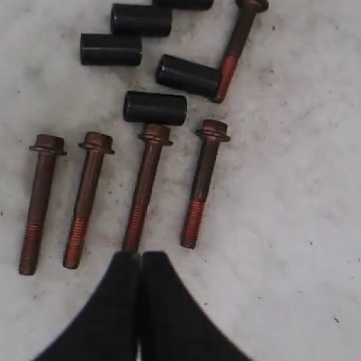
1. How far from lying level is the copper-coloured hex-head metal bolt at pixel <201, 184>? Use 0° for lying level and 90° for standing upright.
4°
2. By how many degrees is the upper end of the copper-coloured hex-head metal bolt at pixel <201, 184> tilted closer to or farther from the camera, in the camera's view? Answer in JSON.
{"direction": "farther", "degrees": 3}
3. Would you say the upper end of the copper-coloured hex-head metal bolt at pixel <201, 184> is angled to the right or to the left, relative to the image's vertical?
right
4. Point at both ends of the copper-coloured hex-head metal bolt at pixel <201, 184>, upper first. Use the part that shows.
<216, 120> and <187, 247>
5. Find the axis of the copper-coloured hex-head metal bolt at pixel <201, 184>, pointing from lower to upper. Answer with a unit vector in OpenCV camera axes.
[0.23, -0.97, 0.05]
